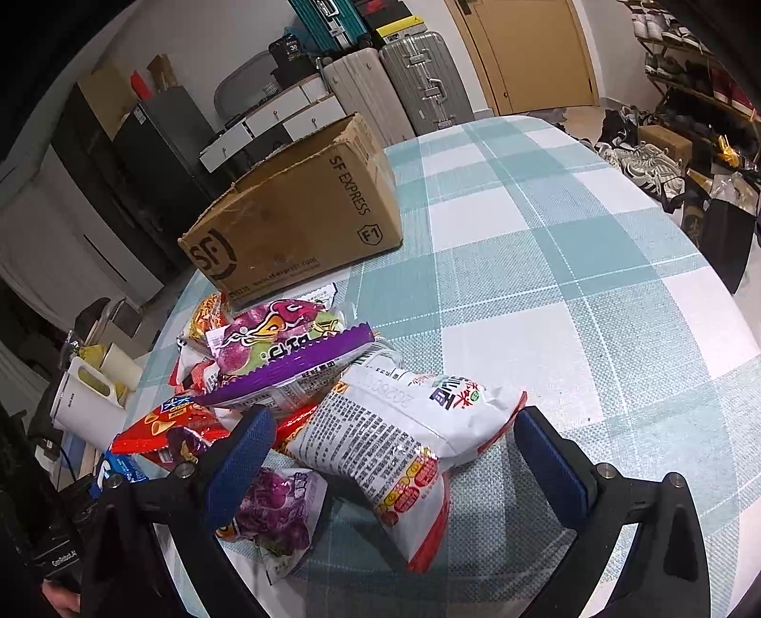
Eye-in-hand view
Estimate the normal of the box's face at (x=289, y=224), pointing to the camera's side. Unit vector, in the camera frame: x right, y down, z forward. x=-0.03, y=0.75, z=-0.66
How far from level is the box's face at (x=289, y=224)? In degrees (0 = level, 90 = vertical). 89 deg.
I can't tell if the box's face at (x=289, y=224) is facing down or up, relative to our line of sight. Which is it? Down.
